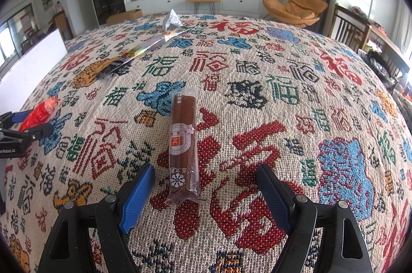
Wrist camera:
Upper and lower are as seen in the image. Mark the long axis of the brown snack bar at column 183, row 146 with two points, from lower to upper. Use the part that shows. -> column 185, row 205 and column 183, row 88
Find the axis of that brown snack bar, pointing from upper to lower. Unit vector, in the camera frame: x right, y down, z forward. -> x=0.09, y=0.82, z=-0.56
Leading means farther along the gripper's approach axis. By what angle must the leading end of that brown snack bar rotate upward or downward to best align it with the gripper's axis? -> Turn it 36° downward
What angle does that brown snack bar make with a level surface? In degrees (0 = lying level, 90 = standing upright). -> 1°
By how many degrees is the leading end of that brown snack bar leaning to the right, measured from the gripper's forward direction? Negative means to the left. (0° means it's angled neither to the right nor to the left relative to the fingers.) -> -6
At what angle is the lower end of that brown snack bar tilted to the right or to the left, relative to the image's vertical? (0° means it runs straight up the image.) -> 1° to the right
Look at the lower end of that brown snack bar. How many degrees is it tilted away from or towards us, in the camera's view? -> 36° towards us
